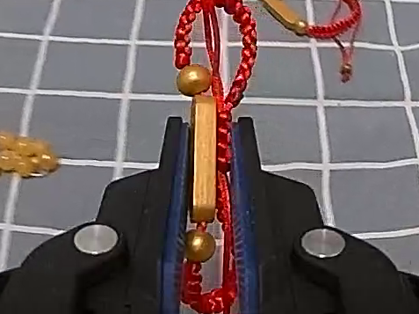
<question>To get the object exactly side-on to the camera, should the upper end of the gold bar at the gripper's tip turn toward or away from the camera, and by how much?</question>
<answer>turn it 34 deg toward the camera</answer>
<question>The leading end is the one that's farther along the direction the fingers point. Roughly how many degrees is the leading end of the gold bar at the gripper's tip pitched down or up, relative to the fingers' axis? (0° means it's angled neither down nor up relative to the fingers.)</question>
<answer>25 deg up</answer>
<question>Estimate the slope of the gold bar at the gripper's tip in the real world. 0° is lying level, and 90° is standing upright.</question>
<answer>6 deg</answer>
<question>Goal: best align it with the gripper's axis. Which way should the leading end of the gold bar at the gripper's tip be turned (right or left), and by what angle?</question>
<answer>turn it 1 deg left</answer>
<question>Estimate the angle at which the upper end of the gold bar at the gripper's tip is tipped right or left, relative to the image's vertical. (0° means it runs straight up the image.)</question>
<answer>2 deg right</answer>
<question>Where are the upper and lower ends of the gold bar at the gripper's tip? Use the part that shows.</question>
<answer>column 207, row 93 and column 202, row 223</answer>
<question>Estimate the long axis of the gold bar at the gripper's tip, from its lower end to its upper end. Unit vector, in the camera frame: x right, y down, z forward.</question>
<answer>[0.03, -0.84, 0.55]</answer>
